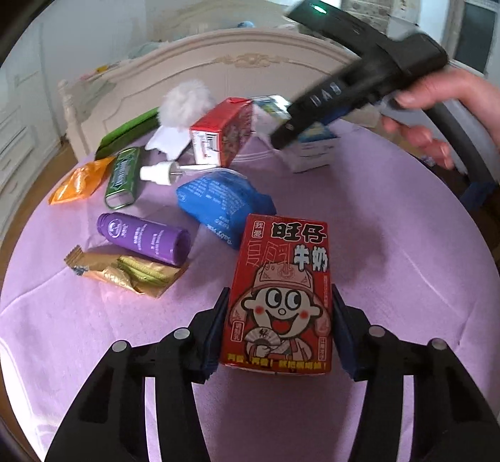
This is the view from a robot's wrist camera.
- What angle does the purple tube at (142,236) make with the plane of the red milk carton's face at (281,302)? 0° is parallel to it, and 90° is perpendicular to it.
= 0 deg
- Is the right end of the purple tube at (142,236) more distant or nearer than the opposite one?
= Nearer
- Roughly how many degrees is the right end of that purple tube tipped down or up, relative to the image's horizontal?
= Down by 20 deg
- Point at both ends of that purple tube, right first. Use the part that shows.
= (188,252) and (97,219)
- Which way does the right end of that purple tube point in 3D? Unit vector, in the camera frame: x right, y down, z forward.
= (0.94, 0.23, -0.24)
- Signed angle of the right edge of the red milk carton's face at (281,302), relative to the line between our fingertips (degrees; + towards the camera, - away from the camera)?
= -2
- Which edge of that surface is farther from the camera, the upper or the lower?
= Upper
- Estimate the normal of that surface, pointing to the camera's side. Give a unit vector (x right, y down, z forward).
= (-0.07, -0.59, -0.80)
